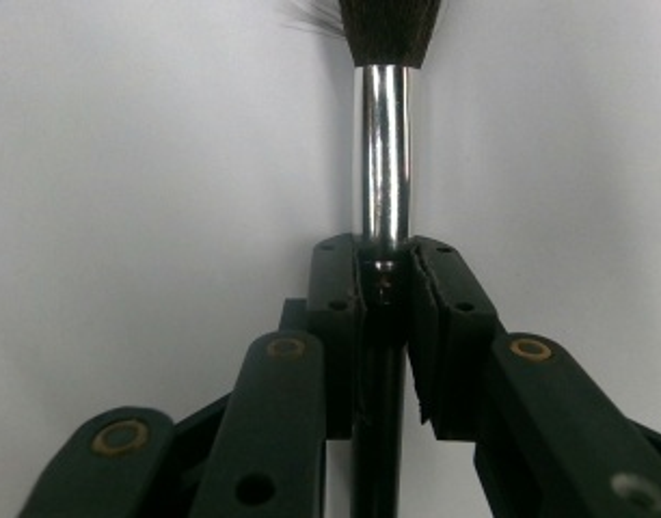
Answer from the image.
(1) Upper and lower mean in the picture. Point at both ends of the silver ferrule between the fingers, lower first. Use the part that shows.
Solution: column 380, row 264 and column 388, row 65
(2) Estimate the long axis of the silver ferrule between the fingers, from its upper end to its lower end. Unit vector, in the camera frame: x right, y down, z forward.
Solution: x=0.00, y=0.95, z=0.32
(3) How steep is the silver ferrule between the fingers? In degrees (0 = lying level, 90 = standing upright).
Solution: 2°
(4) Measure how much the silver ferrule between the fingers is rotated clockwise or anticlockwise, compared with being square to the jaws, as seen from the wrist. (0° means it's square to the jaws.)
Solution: 0°
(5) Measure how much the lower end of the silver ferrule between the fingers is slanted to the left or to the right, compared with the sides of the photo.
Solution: 2° left
